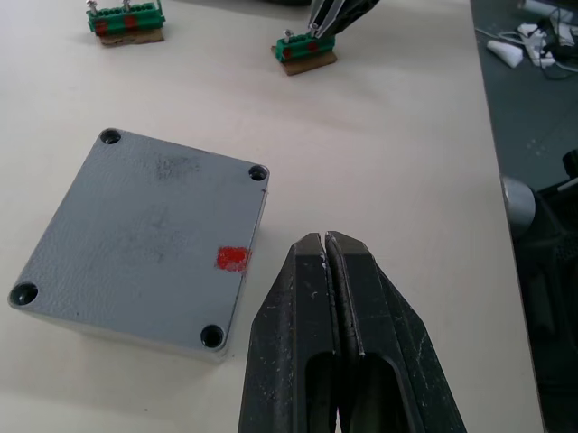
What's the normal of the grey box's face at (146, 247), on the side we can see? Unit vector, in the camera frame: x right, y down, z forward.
(0.16, -0.46, -0.88)
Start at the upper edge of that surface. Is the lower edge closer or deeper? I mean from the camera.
closer
